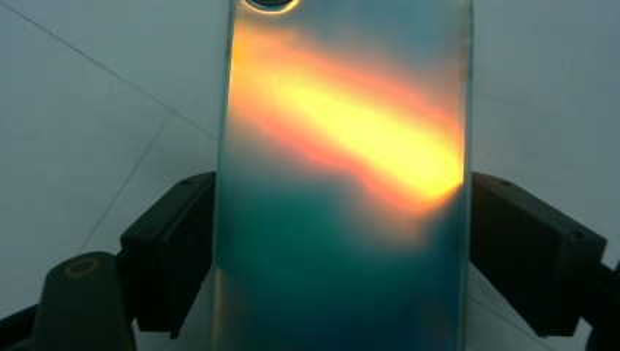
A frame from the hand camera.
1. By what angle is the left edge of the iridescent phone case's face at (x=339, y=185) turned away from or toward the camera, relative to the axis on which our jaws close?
away from the camera by 1°
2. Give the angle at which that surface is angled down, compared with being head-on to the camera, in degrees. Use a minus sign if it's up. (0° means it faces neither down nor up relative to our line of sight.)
-2
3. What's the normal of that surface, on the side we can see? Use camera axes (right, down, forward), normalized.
x=-0.01, y=-0.07, z=-1.00
